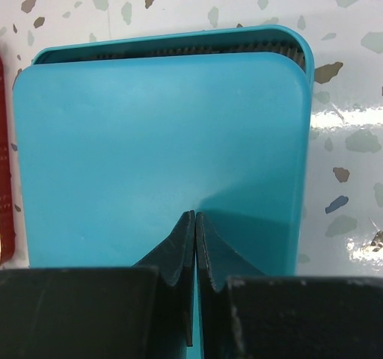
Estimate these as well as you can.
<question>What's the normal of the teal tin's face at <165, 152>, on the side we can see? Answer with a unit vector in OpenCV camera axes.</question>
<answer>[-0.37, 0.14, -0.92]</answer>
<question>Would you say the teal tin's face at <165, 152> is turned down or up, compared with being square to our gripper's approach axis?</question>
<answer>up</answer>
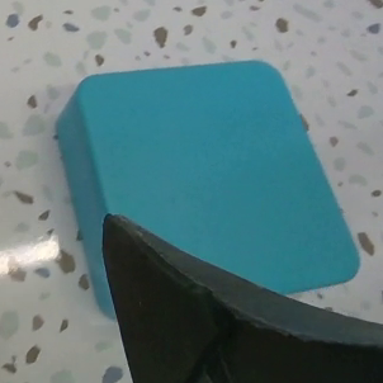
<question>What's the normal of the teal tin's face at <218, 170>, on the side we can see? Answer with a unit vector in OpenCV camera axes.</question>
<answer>[0.48, -0.25, -0.84]</answer>
